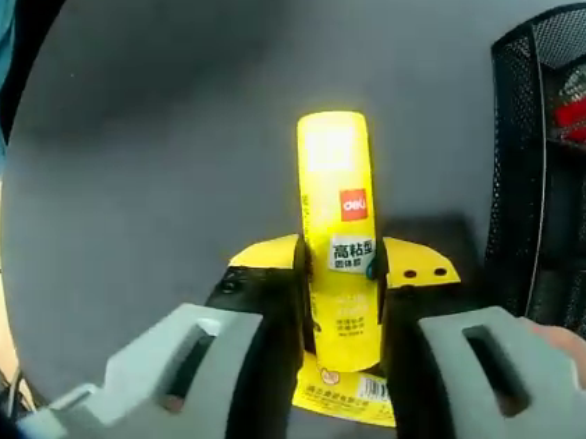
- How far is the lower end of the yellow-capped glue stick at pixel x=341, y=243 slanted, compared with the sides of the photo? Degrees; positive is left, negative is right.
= -4
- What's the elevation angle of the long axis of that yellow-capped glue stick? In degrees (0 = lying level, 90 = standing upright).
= 3°.
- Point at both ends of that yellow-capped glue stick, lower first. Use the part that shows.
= x=352, y=371 and x=332, y=111
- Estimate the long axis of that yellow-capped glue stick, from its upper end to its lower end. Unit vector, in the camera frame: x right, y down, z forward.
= (0.05, 1.00, 0.04)
